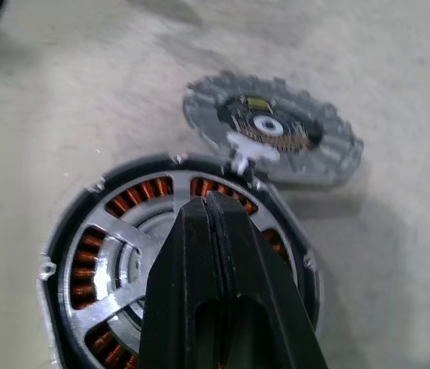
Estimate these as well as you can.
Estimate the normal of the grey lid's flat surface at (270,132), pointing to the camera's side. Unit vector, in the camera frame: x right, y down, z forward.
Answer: (0.25, -0.66, -0.71)
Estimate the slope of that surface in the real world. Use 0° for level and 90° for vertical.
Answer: 13°
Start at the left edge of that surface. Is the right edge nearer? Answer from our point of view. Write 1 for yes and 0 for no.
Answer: 0
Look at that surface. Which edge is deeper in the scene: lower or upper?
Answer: the upper edge
